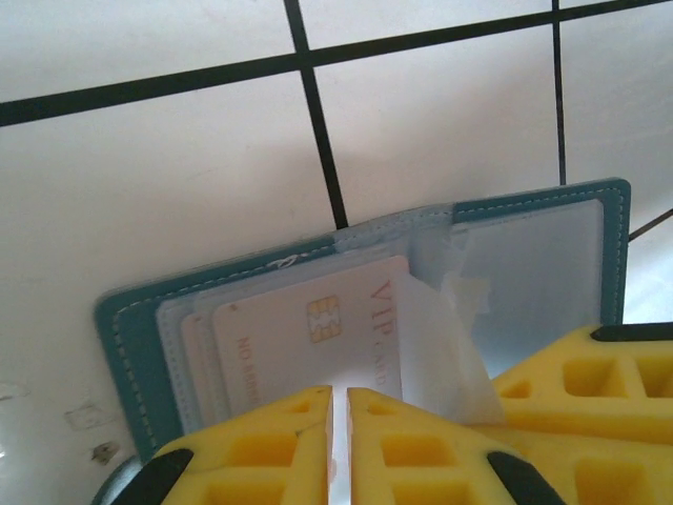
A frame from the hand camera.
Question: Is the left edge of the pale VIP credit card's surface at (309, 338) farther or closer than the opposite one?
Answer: Closer.

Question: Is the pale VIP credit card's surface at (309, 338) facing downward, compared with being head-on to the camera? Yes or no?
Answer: Yes.

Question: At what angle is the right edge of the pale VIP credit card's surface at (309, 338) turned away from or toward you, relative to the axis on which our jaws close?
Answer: 30° away from me.

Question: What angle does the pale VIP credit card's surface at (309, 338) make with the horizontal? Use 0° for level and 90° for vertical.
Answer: 5°.

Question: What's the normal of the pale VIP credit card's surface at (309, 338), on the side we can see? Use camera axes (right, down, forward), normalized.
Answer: [0.49, 0.09, -0.87]

